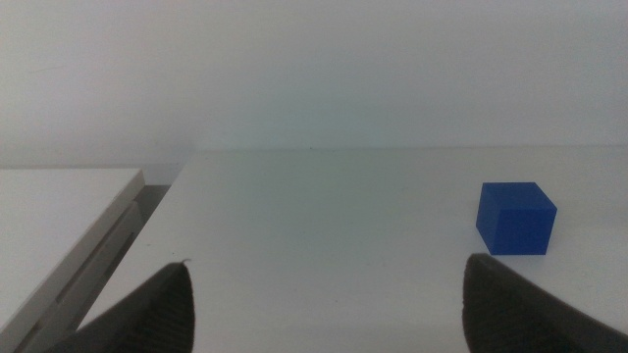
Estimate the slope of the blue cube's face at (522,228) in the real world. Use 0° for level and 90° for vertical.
87 degrees

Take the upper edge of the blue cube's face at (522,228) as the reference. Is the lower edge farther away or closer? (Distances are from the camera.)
farther away

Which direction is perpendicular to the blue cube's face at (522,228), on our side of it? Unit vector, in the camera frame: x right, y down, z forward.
[-0.04, 0.51, -0.86]

